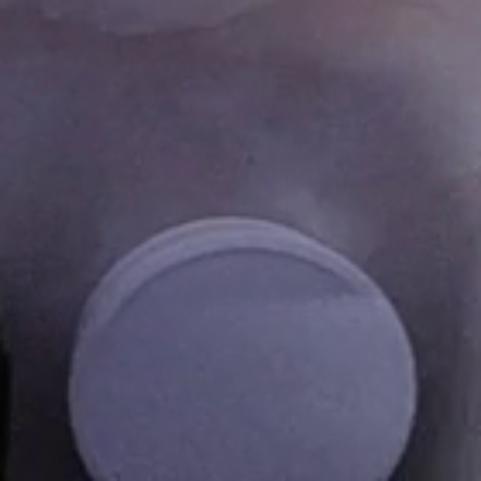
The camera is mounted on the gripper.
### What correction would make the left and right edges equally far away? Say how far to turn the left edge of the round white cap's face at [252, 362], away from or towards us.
turn it away from us by 5°

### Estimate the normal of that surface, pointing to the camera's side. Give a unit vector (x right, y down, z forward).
(0.08, 0.04, -1.00)

